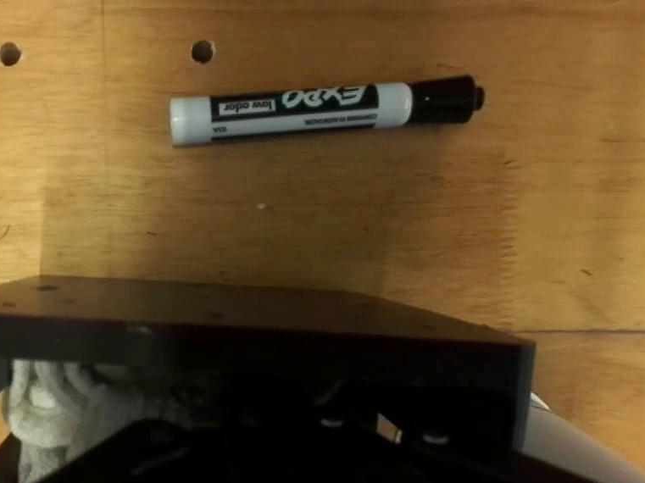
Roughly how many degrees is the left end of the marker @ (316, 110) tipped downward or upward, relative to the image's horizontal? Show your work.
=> Ends: left (170, 122); right (484, 97)
Result: Downward by 5 deg.
